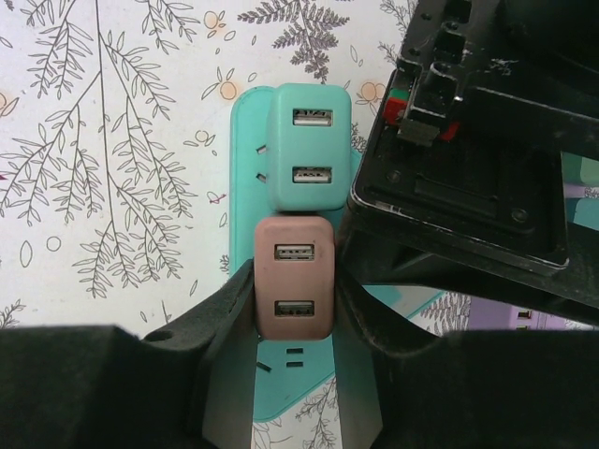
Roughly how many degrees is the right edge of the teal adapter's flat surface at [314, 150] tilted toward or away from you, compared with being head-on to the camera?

away from me by 7°

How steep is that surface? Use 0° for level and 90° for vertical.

15°

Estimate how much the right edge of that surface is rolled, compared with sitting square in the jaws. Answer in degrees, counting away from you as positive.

5

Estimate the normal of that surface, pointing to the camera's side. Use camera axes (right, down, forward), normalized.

x=0.08, y=0.00, z=-1.00

